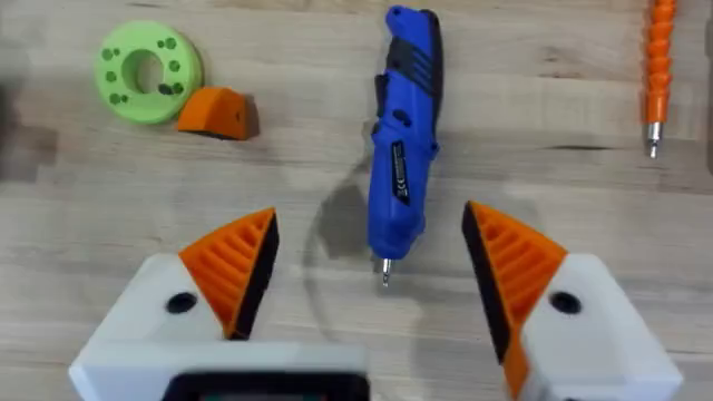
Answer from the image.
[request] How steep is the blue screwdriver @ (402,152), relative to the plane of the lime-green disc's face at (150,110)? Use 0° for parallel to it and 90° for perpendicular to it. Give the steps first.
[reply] Ends: upper (420,7); lower (385,285)
Axis, lower to upper (right, down, forward): (0.12, -0.99, -0.02)
Other normal: (-0.07, 0.06, -1.00)
Result: 3°
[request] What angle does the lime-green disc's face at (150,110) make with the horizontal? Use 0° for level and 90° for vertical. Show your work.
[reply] Normal (right, down, forward): (-0.07, 0.06, -1.00)
Up: (-0.07, 0.07, -1.00)
Result: 1°
